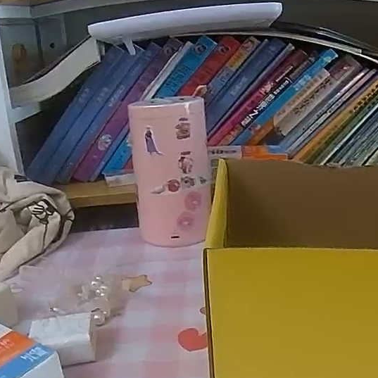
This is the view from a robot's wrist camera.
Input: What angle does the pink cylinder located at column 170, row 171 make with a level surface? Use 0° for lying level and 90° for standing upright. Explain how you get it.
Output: Ends: upper column 165, row 97; lower column 174, row 246
Axis, lower to upper (right, down, forward): (-0.05, -0.96, -0.26)
Up: (-0.07, -0.95, -0.29)
Result: 88°
